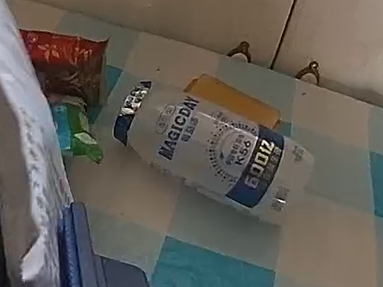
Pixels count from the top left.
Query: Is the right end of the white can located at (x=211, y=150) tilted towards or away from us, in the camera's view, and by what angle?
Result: Towards by 6 deg.
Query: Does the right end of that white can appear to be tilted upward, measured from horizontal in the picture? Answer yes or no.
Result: No.
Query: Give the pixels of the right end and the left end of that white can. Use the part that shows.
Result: (x=298, y=198) and (x=123, y=103)
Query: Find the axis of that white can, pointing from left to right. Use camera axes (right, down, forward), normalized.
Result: x=0.87, y=0.47, z=-0.15
